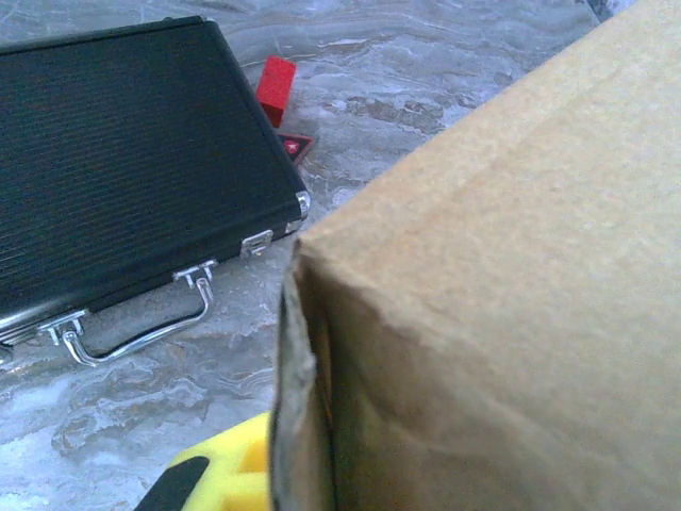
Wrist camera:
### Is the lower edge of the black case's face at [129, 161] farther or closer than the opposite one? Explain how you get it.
Normal (right, down, forward): x=0.27, y=-0.31, z=-0.91
Result: closer

